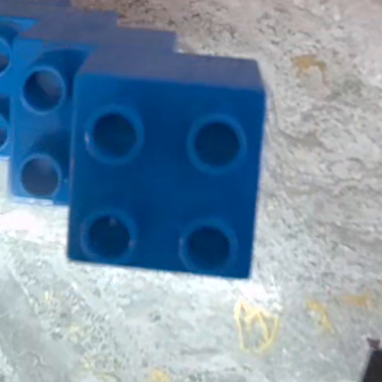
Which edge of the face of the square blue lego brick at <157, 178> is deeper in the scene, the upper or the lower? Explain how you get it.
Normal (right, down, forward): [0.01, 0.35, -0.94]
Result: lower
